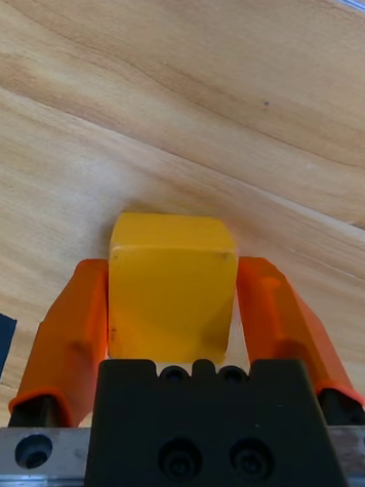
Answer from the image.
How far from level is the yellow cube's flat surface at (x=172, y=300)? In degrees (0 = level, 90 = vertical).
3 degrees
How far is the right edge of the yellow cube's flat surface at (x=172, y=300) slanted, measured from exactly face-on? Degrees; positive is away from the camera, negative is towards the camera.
3
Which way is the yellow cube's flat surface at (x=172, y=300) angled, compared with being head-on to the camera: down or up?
Down
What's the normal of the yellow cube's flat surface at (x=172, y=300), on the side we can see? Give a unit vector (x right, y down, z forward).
[0.08, 0.35, -0.94]
